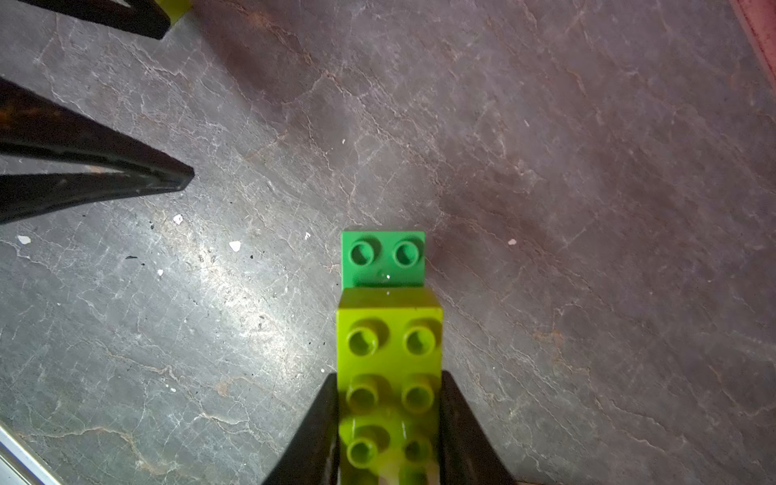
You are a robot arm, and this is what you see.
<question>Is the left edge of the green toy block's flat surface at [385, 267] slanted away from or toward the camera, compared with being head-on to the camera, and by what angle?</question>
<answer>Toward by 2 deg.</answer>
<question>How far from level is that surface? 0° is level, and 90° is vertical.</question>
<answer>3 deg.</answer>
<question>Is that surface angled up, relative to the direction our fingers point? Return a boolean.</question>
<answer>True</answer>
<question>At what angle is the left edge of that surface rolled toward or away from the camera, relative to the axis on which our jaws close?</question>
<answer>Toward by 2 deg.</answer>
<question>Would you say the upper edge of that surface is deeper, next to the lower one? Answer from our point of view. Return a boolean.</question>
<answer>False</answer>
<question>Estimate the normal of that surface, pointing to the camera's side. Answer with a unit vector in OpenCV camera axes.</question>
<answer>(0.04, 0.11, -0.99)</answer>
